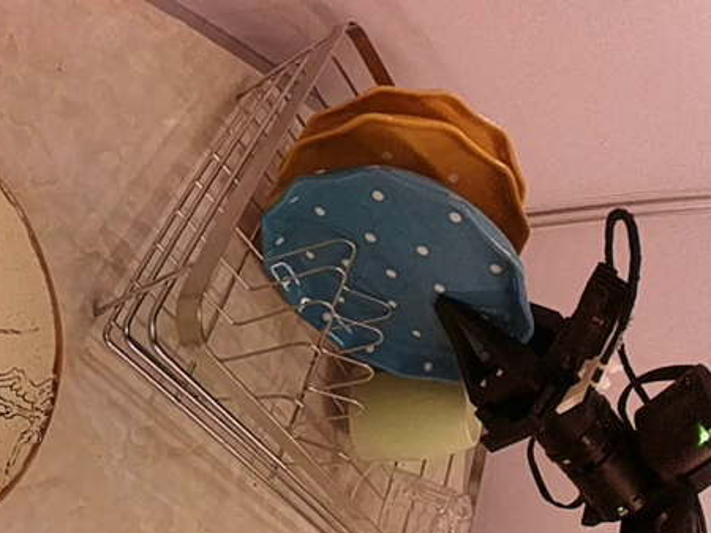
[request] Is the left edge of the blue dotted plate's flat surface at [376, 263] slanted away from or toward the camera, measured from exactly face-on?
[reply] away
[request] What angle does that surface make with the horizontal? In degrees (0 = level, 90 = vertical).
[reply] 87 degrees
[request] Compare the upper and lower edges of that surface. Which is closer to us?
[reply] upper
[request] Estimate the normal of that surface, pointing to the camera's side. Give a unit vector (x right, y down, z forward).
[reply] x=-0.32, y=0.68, z=-0.66
